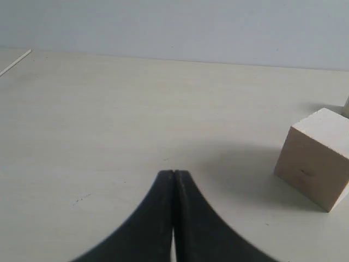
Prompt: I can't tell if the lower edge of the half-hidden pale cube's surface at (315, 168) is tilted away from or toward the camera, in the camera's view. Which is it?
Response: Away from the camera.

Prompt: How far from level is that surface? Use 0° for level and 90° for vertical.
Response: 88 deg.

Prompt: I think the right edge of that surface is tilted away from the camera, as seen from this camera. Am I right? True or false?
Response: False.

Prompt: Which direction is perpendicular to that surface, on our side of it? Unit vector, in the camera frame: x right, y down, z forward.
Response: x=-0.79, y=0.39, z=-0.48

